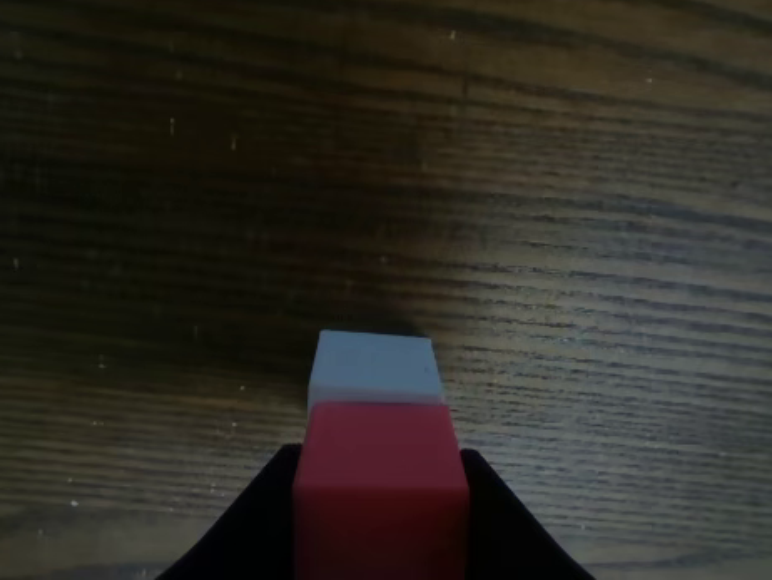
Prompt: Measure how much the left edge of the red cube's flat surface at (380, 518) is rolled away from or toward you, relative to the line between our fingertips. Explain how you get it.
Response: Normal (right, down, forward): (0.05, 0.20, -0.98)
Line between the fingertips: (1.00, 0.01, -0.04)
Result: Toward by 5°.

